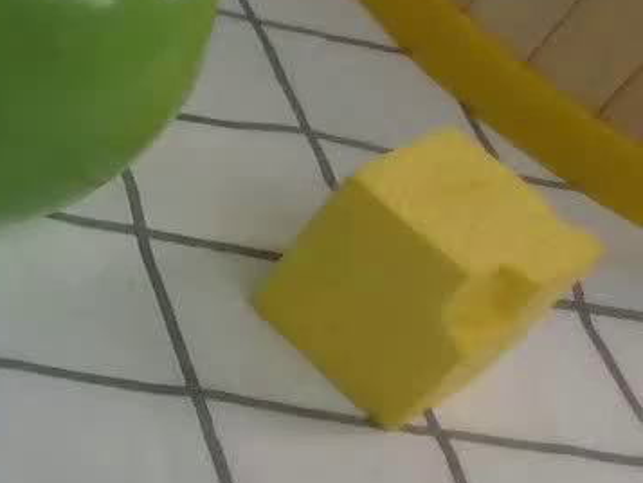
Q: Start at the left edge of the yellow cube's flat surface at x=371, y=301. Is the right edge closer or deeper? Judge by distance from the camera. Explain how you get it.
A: Normal (right, down, forward): (-0.49, 0.29, -0.82)
Result: closer
